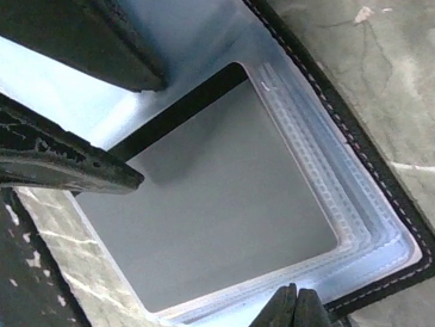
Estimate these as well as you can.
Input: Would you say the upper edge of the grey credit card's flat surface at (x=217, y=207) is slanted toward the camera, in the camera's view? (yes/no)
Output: Yes.
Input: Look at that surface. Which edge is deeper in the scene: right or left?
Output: Left.
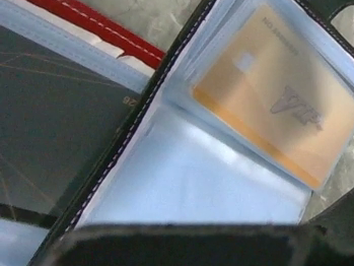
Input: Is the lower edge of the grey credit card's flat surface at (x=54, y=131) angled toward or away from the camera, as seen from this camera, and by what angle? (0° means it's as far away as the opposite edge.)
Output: 6° away.
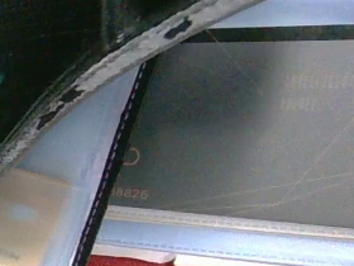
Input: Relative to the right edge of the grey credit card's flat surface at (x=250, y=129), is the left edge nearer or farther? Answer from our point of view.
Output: Nearer.
